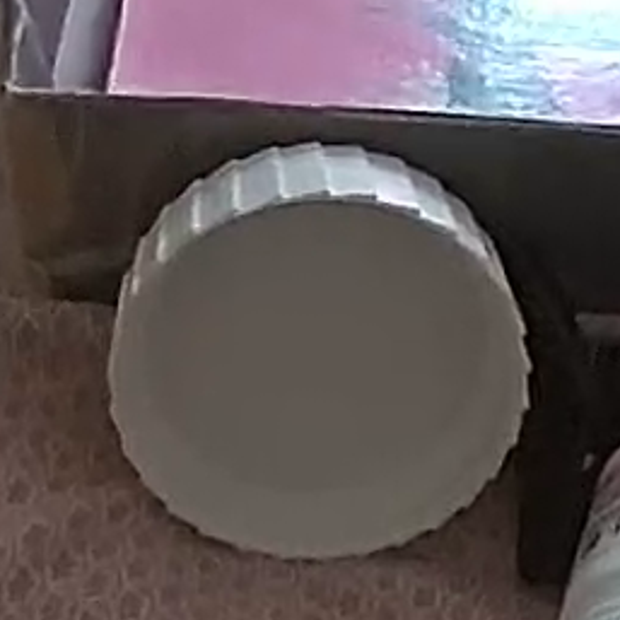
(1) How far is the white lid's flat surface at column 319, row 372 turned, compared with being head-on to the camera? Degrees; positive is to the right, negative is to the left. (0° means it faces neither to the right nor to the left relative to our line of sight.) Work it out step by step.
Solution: Normal (right, down, forward): [0.05, 0.42, -0.91]
Result: 4
